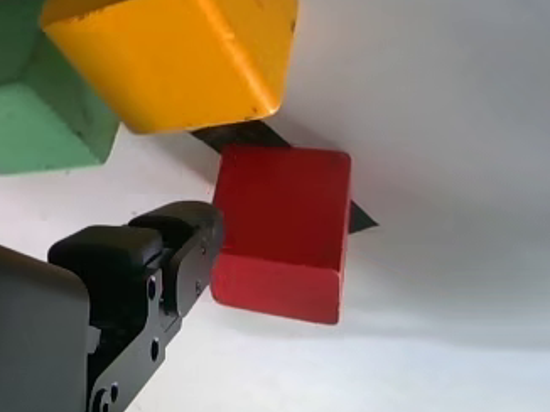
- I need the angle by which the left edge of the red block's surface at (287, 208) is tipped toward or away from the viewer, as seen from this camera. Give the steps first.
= Normal (right, down, forward): [-0.04, -0.52, -0.85]
Result: Away by 2 degrees.
